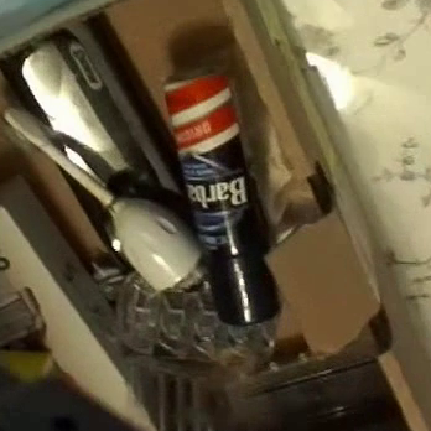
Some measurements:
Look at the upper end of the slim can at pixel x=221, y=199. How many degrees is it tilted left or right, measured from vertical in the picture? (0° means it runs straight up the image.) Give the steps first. Ends: upper x=193, y=76; lower x=251, y=327
Result: 13 degrees left
